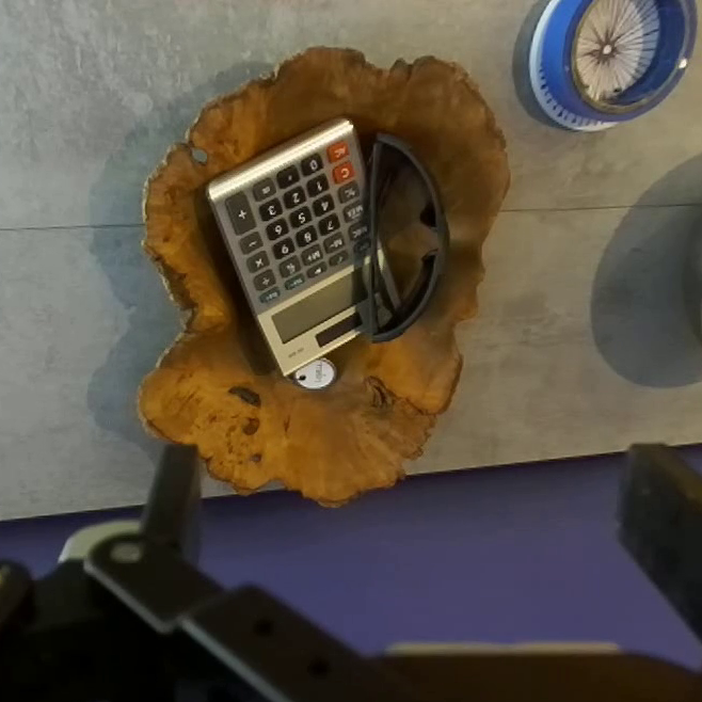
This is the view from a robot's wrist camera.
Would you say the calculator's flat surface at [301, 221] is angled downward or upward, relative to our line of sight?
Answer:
Down.
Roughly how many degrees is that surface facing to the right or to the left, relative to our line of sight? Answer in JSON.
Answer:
{"direction": "right", "degrees": 27}
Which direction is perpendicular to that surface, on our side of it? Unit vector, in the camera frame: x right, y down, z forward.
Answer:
x=0.48, y=0.41, z=-0.77
